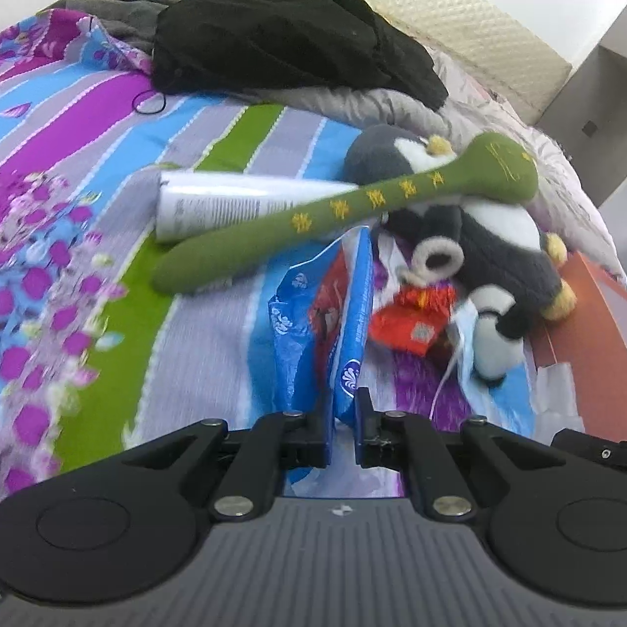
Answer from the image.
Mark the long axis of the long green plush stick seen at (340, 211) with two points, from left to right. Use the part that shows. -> (152, 283) and (532, 158)
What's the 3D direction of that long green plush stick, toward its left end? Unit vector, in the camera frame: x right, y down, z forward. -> x=-0.87, y=0.40, z=-0.30
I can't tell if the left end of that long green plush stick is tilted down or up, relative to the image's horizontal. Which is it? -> Down
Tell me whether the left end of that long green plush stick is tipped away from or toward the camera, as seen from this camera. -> Toward the camera
